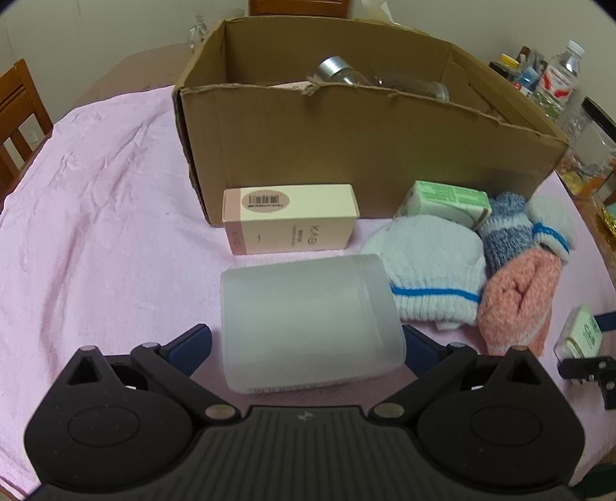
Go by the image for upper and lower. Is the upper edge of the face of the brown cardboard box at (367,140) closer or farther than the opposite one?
closer

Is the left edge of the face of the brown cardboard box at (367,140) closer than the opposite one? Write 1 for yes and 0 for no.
1

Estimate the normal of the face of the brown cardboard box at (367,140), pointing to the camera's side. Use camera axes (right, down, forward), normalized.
(0.11, 0.85, -0.51)

